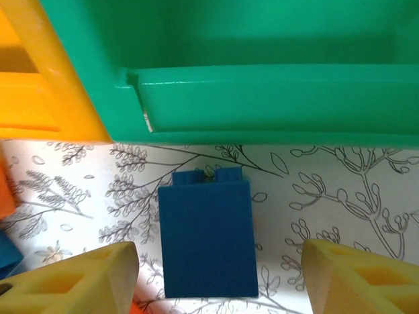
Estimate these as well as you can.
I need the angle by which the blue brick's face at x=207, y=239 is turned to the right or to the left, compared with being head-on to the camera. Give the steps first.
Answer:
Normal (right, down, forward): (-0.12, -0.03, -0.99)
Result: 8 deg left
